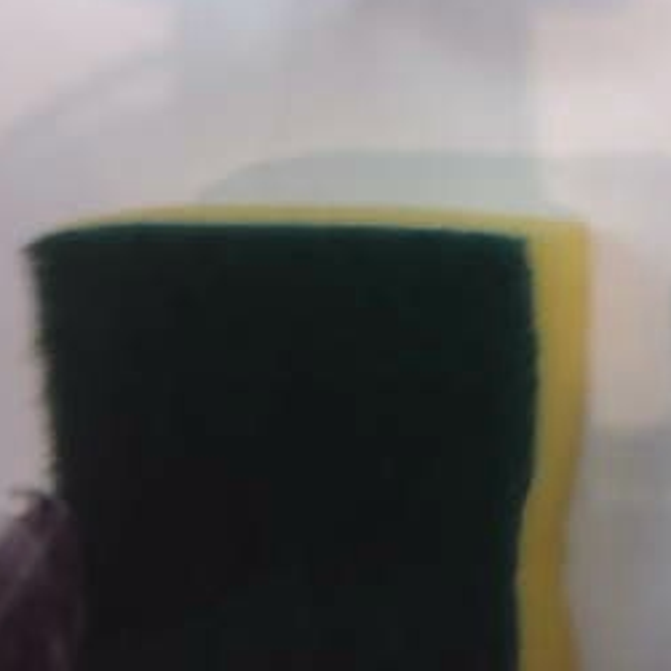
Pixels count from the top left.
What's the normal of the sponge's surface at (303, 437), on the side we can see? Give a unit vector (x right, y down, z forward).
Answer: x=-0.45, y=0.21, z=-0.87
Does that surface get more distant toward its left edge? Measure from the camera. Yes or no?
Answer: yes
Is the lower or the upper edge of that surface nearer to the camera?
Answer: upper
